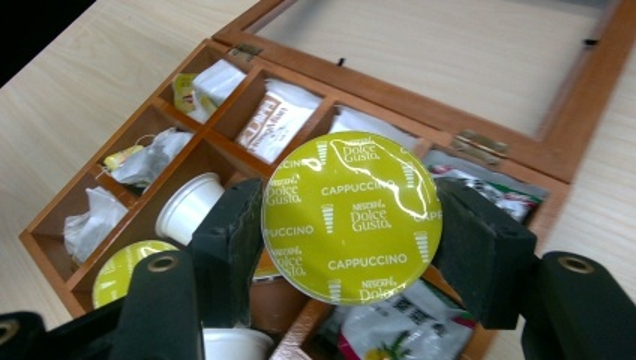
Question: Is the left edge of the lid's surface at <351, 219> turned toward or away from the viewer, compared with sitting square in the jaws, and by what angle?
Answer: away from the viewer by 6°

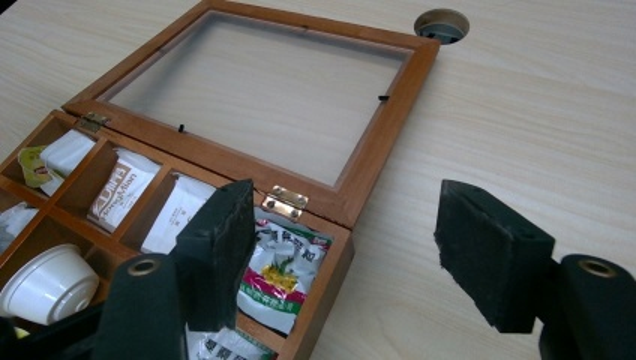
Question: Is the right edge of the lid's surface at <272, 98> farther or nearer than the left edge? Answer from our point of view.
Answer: nearer

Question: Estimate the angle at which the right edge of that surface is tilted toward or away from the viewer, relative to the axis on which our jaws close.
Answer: toward the viewer by 9°

